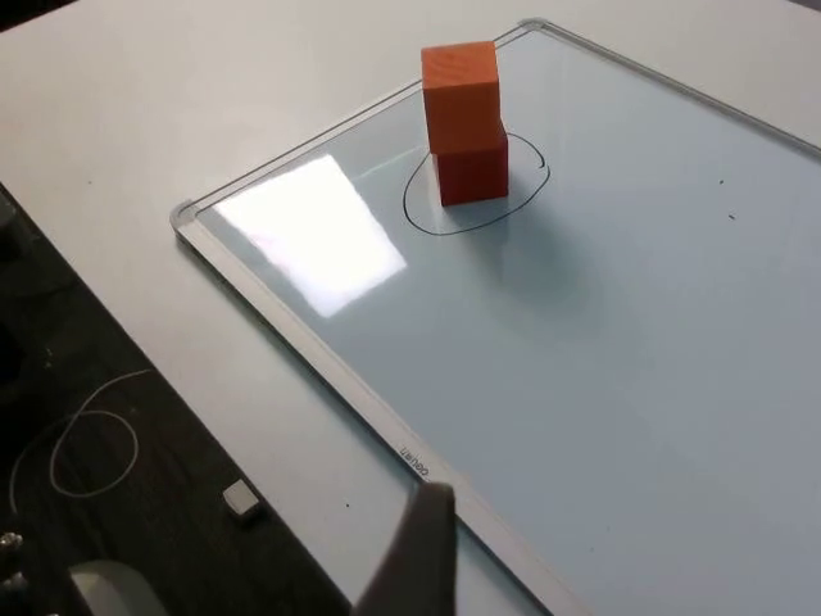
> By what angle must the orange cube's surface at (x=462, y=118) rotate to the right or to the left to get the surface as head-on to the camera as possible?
turn it to the left by 6°
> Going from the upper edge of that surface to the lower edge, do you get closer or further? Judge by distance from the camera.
further
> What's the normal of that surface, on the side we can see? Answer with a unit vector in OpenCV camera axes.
(0.04, 0.73, -0.68)
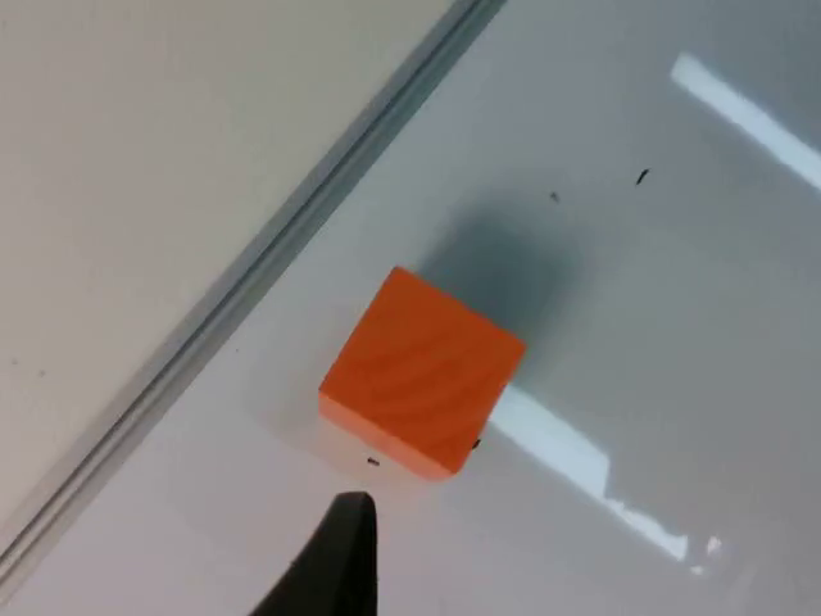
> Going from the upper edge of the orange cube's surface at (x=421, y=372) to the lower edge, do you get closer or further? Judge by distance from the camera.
closer
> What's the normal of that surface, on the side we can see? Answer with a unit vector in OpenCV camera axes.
(0.05, -0.28, -0.96)
